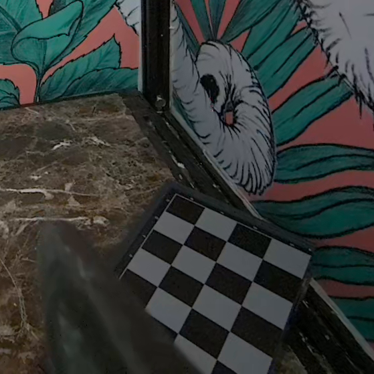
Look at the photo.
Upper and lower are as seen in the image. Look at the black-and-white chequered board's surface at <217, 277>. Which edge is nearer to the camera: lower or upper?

Lower.

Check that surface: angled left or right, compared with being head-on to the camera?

Right.

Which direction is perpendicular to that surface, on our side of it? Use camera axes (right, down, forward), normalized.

x=0.08, y=-0.74, z=-0.67

